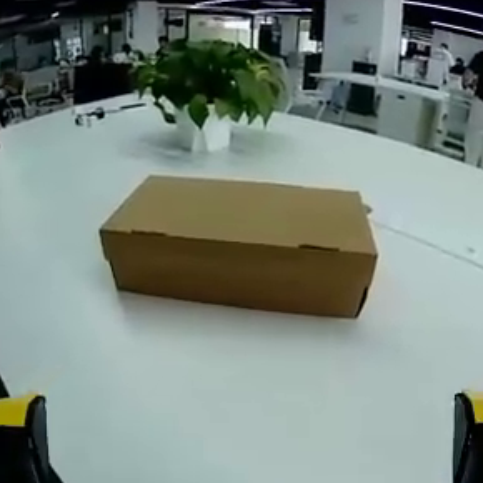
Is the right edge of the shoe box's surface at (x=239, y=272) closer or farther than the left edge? Closer.
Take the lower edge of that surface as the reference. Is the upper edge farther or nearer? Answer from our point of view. Nearer.
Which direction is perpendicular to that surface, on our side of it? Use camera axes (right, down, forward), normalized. x=-0.16, y=0.56, z=-0.81
